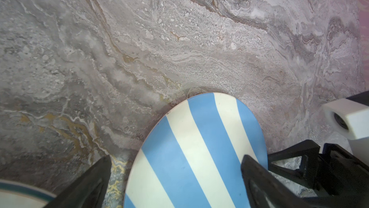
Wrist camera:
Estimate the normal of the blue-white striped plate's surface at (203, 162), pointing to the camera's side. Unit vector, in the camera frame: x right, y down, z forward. [0.48, 0.09, -0.87]
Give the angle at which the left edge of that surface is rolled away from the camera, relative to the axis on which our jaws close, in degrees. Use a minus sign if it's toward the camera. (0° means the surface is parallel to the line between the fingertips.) -25
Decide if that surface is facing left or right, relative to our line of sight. right
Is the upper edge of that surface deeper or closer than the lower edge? closer
